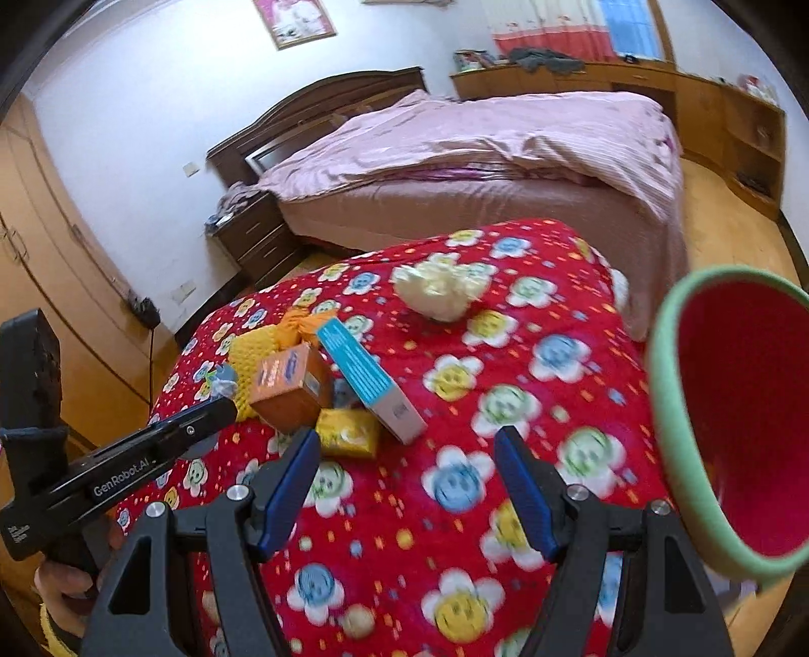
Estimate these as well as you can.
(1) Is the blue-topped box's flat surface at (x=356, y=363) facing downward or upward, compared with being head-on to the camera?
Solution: up
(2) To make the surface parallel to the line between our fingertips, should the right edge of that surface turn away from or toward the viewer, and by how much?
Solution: turn it 21 degrees away from the viewer
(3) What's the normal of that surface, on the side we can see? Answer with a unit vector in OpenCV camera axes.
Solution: [-0.36, -0.68, -0.64]
